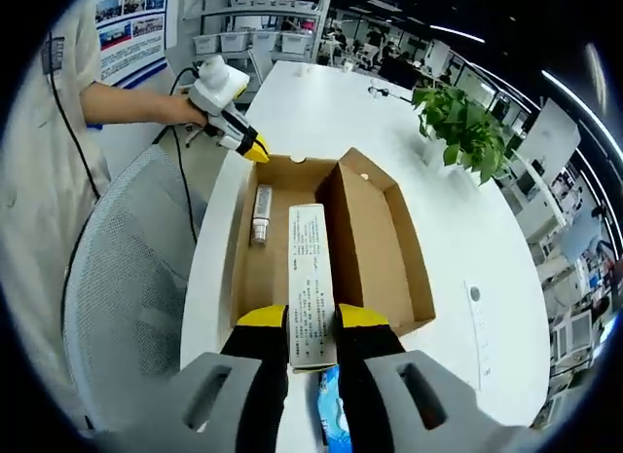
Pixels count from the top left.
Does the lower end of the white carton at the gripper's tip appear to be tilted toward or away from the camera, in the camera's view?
Toward the camera.

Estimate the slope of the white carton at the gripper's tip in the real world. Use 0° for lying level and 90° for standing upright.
4 deg.

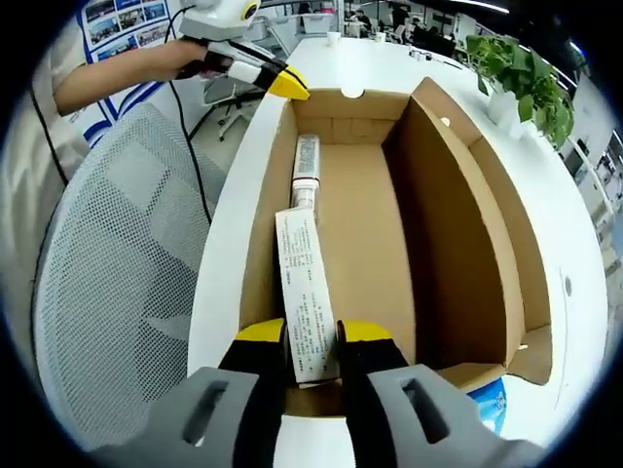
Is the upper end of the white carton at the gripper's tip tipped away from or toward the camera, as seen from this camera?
Away from the camera.

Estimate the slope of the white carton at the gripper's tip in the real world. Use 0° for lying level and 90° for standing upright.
3 deg.

